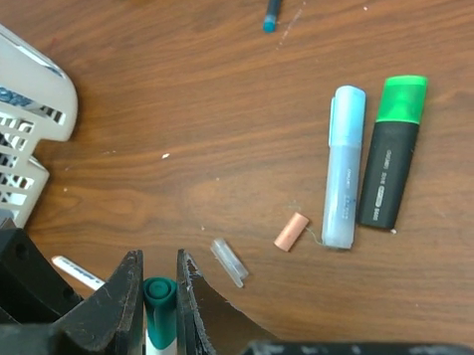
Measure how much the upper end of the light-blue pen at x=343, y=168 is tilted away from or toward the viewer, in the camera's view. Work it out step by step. Ends: upper x=348, y=85; lower x=337, y=248
Axis, lower to upper (right, down, forward): [0.08, -0.97, 0.21]
Result: away by 14°
